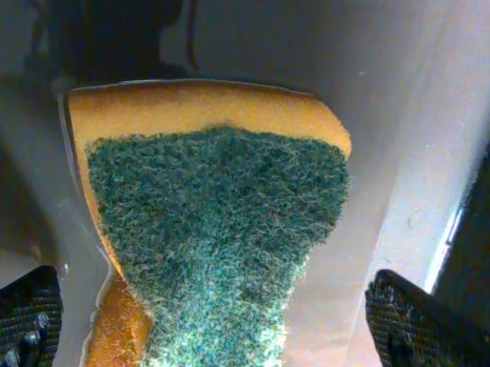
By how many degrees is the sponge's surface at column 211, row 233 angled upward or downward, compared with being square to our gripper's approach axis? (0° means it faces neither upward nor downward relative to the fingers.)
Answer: Up by 6°.
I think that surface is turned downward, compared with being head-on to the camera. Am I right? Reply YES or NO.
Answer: YES
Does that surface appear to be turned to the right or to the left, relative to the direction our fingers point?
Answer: Right.
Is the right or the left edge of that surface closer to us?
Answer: Left.
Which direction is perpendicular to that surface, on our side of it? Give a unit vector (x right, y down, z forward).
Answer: [0.27, 0.41, -0.87]
